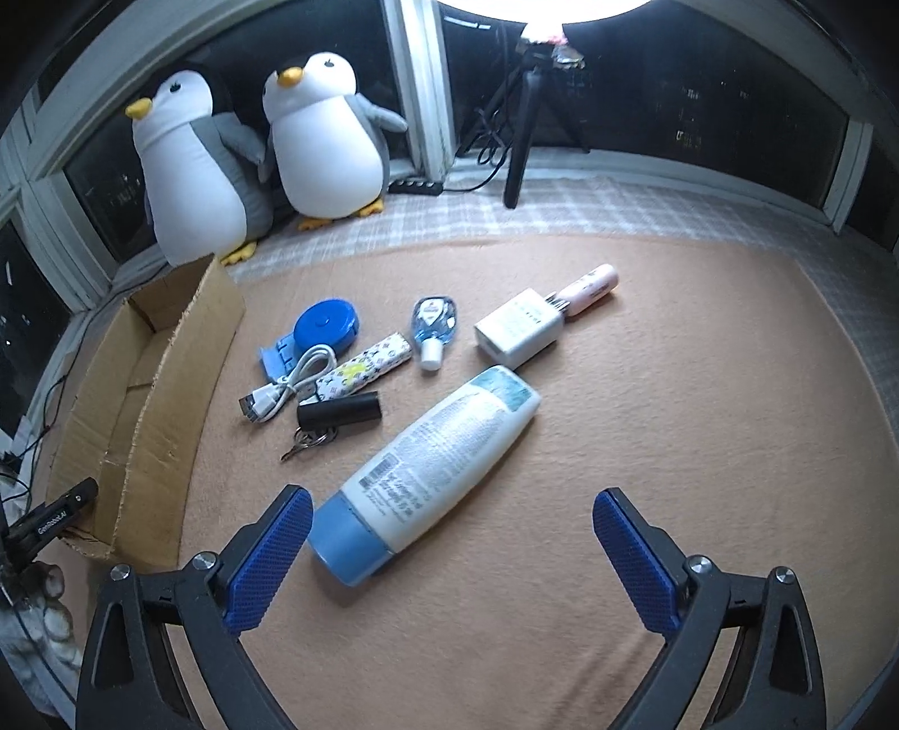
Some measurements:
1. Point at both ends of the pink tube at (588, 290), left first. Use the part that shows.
(560, 310) and (616, 269)
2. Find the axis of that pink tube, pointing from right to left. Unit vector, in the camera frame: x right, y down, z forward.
x=-0.80, y=0.57, z=-0.16
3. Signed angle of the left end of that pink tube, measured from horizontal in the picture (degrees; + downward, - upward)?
36
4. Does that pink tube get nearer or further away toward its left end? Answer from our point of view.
Nearer
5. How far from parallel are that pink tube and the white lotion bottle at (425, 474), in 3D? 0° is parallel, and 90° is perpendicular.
15°
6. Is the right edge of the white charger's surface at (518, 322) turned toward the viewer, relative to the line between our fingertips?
Yes
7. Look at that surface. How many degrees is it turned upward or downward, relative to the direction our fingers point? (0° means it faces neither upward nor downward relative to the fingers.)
44° upward
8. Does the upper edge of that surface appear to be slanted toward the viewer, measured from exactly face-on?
No
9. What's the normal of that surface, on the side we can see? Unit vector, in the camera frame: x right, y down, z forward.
x=-0.20, y=-0.54, z=-0.82
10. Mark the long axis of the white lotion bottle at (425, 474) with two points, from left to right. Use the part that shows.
(322, 564) and (525, 380)
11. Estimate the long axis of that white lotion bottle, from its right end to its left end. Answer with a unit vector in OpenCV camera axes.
x=-0.71, y=0.58, z=-0.41
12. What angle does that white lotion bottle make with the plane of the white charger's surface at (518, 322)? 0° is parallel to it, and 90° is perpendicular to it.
10°
